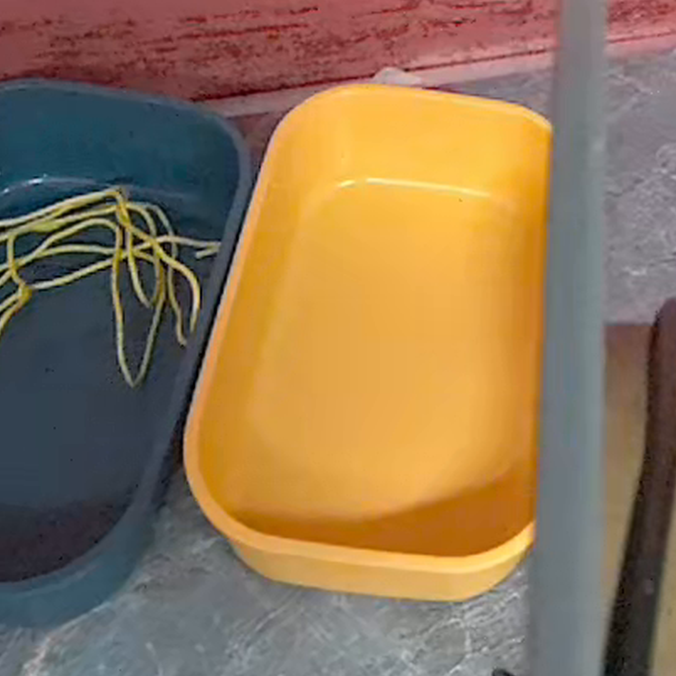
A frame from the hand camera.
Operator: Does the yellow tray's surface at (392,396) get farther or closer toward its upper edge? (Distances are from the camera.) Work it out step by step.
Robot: Normal (right, down, forward): [-0.02, -0.52, -0.85]
Result: farther
